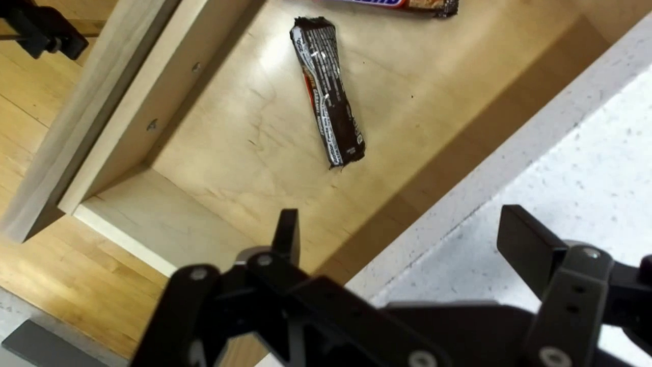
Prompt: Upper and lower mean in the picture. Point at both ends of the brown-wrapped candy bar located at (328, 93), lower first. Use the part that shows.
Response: (347, 164) and (308, 14)

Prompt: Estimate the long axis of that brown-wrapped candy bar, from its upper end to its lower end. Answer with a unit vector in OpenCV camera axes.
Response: [0.26, 0.89, 0.38]

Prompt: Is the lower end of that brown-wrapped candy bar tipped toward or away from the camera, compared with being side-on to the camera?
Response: Away from the camera.

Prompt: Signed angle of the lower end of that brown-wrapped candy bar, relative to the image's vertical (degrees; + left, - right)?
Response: -15

